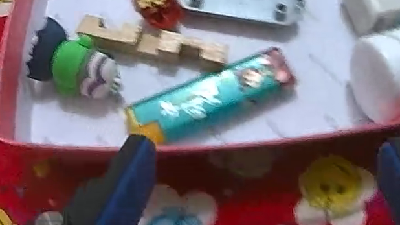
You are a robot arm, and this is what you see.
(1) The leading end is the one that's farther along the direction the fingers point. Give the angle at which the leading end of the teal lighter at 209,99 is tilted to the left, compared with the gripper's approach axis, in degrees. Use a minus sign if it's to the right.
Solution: -65
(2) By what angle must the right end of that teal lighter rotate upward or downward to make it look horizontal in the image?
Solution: turn it 23 deg down
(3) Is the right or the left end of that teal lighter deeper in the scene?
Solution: right
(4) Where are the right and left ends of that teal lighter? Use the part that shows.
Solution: 288,65 and 129,132
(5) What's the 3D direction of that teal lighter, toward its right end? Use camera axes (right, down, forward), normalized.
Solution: (0.91, -0.39, 0.13)
